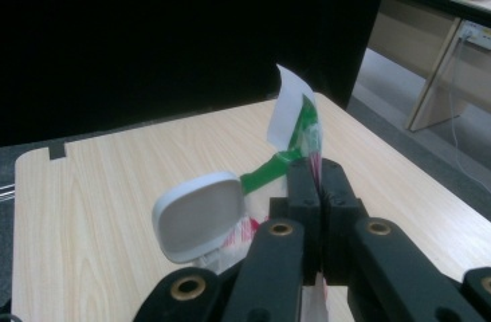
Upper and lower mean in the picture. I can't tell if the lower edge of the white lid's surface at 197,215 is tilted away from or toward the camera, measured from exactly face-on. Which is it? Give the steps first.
Normal (right, down, forward): (0.54, 0.58, -0.61)
Result: Away from the camera

